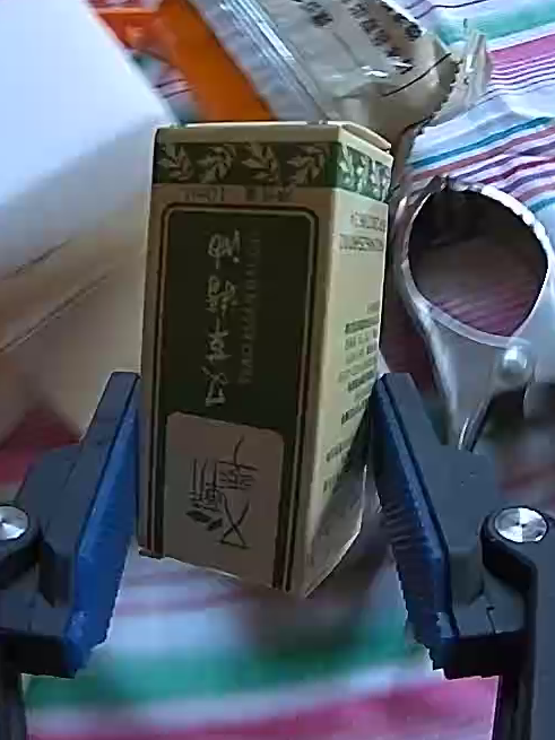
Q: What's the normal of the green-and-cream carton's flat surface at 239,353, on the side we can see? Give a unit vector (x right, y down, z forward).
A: [-0.40, 0.15, -0.90]
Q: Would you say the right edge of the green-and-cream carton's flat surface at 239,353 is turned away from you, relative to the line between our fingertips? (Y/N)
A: N
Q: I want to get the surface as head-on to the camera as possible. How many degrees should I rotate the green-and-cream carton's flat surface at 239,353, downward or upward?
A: turn it up by 8 degrees
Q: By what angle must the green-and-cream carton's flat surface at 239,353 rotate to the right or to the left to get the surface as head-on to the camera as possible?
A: turn it right by 27 degrees
